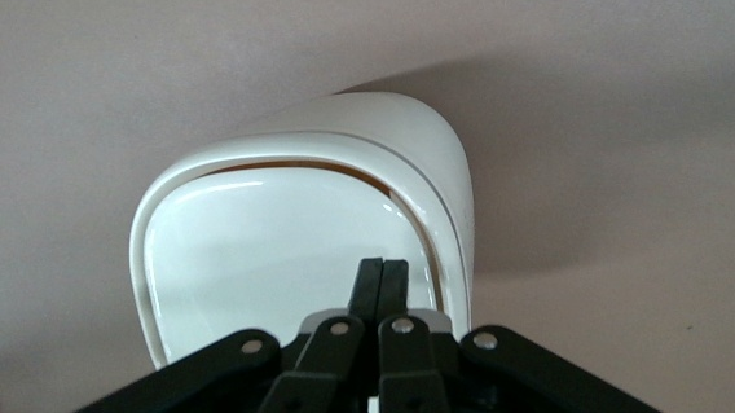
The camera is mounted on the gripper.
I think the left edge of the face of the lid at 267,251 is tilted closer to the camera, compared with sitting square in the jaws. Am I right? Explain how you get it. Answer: Normal (right, down, forward): x=-0.25, y=0.38, z=-0.89
Line between the fingertips: x=0.99, y=-0.01, z=-0.11
Result: No
